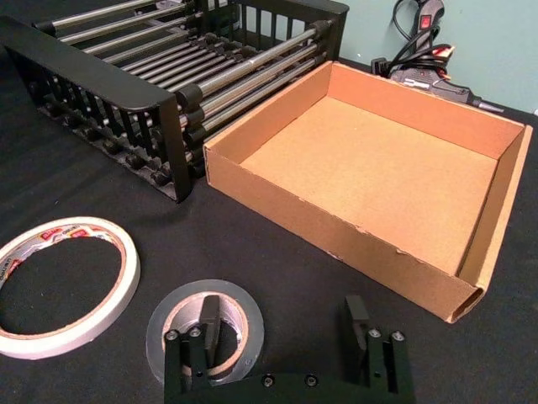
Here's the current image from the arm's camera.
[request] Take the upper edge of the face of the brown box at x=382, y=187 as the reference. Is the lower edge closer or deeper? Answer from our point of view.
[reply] Closer.
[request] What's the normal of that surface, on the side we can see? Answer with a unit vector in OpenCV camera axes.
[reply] (0.04, -0.69, -0.72)
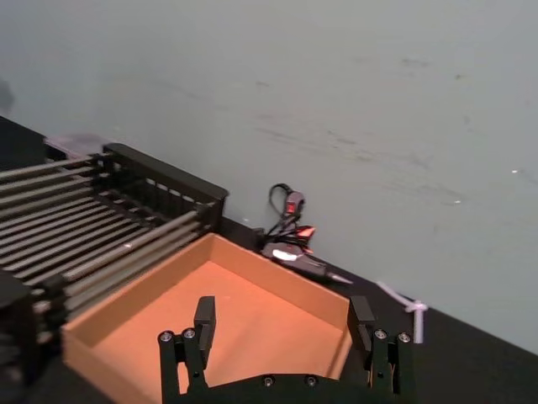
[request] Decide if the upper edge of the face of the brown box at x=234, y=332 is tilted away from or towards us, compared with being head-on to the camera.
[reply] Away.
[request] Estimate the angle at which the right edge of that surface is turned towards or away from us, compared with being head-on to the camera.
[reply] 12° away.
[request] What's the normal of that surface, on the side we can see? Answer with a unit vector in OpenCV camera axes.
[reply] (0.21, -0.88, -0.42)
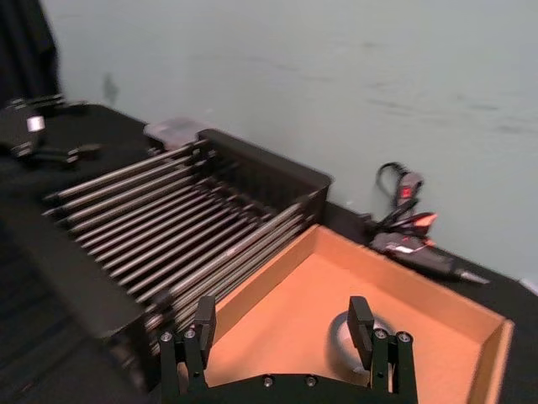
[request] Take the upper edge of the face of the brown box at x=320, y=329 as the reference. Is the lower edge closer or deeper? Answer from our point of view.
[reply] Closer.
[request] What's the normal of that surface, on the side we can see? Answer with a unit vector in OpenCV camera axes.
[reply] (0.05, -0.83, -0.55)
